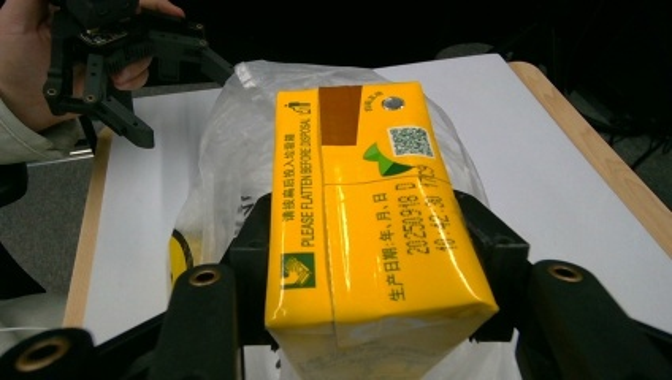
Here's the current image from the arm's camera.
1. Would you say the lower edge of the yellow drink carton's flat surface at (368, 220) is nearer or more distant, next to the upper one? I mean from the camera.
Nearer.
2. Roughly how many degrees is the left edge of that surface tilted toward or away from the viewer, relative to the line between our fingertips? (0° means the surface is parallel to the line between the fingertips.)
3° away.
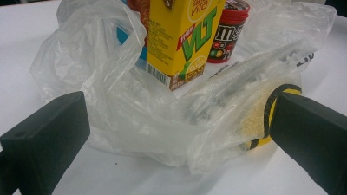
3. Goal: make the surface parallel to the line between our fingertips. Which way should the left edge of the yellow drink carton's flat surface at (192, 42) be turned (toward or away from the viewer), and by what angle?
Turn it 43° away from the viewer.
